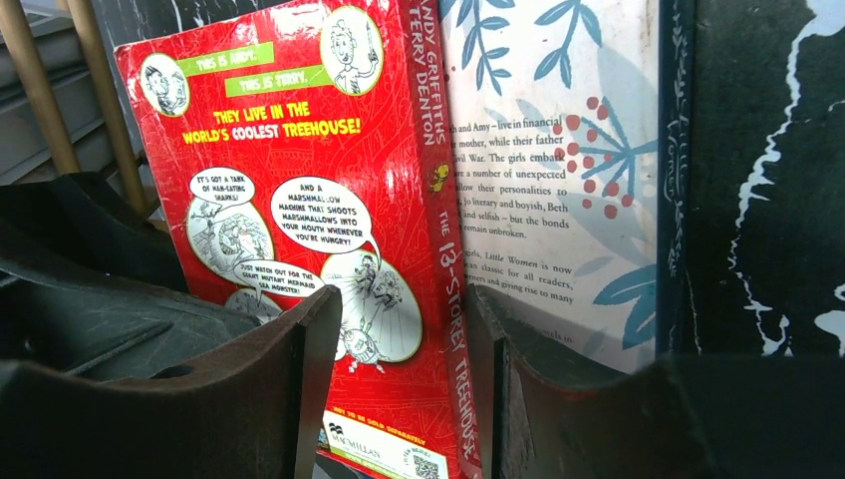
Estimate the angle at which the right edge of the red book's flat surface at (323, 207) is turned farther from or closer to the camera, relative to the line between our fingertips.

closer by 29°

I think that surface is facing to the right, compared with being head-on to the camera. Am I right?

nope

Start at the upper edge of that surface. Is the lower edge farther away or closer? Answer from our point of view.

farther away

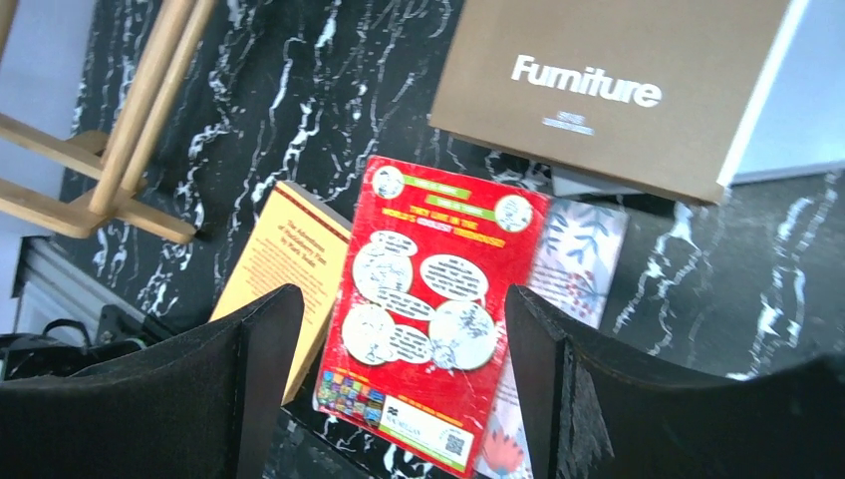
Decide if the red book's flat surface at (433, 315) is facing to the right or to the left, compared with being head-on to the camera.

left

